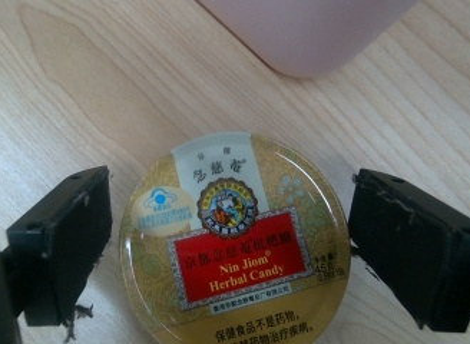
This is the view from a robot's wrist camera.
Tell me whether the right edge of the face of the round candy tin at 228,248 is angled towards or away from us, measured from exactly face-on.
away
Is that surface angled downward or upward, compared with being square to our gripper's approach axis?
up
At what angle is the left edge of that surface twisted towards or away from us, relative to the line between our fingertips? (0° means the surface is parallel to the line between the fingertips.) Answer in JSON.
{"direction": "towards", "degrees": 2}
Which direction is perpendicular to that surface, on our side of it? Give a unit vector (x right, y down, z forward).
x=0.16, y=-0.15, z=-0.97
